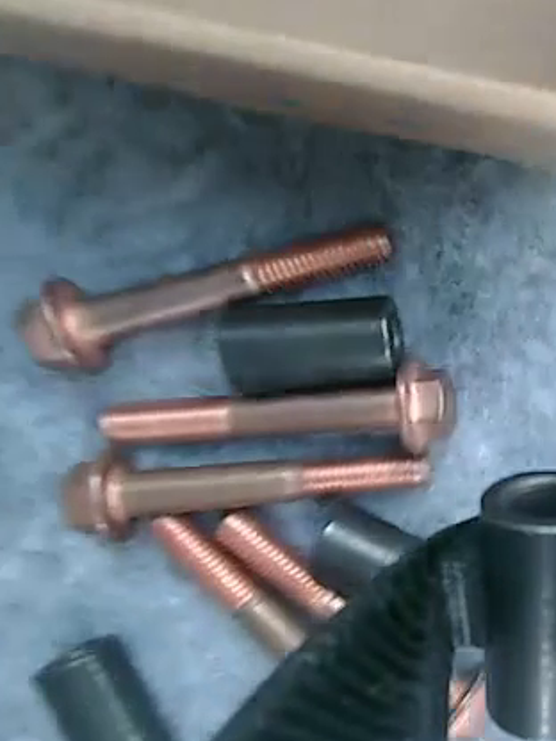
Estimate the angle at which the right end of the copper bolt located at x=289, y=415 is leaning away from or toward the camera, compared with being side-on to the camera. 24 degrees toward the camera
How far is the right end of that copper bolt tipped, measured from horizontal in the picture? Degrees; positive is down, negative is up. -3
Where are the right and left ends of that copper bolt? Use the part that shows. x=454, y=406 and x=99, y=426
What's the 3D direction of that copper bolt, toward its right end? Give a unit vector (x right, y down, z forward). x=0.92, y=-0.06, z=-0.39
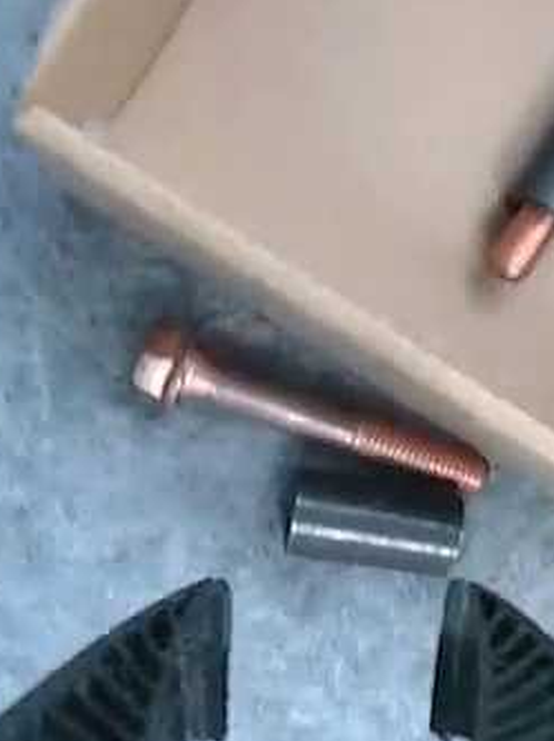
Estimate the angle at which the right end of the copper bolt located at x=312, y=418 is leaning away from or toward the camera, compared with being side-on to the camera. 12 degrees away from the camera
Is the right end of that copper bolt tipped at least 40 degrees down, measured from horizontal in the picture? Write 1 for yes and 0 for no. 0
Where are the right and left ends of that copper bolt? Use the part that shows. x=487, y=478 and x=138, y=357
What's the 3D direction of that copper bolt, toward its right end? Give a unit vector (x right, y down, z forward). x=0.93, y=0.33, z=0.15
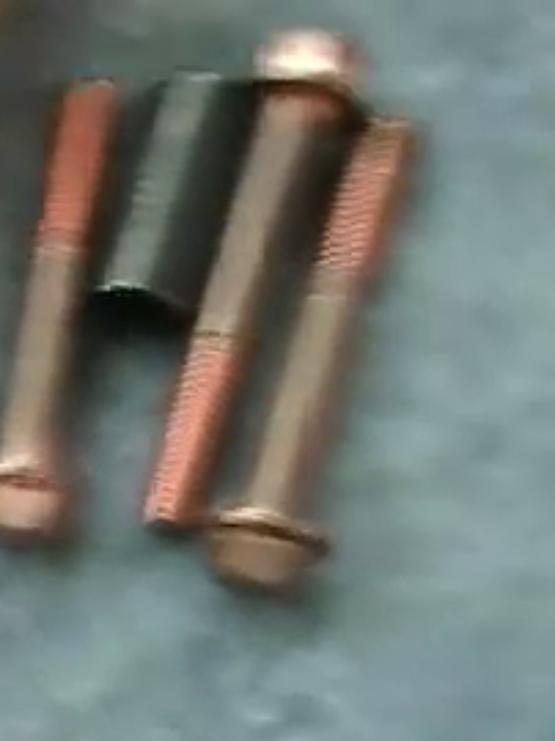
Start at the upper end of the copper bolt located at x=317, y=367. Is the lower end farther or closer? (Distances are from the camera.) closer
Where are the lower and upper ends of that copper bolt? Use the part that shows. x=254, y=589 and x=387, y=119
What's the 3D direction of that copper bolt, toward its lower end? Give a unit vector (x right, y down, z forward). x=-0.22, y=0.90, z=-0.38
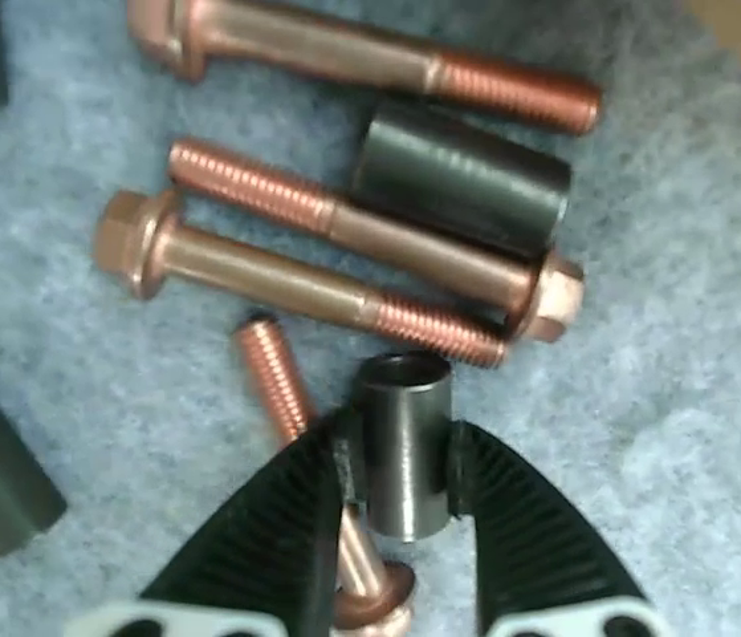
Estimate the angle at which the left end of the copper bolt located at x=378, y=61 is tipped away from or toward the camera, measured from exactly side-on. 0 degrees
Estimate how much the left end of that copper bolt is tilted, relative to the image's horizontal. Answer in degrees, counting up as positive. 10
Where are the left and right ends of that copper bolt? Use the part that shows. x=128, y=16 and x=601, y=102
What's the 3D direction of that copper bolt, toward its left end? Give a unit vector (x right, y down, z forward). x=-0.99, y=-0.12, z=-0.03
